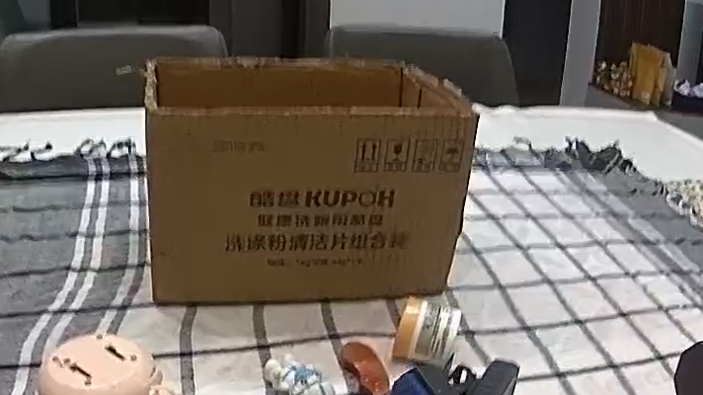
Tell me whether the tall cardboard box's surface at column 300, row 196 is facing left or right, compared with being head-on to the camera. Right.
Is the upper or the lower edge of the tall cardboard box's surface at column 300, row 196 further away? Lower.
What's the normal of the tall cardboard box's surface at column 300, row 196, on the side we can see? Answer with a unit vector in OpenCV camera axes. [0.24, 0.45, -0.86]
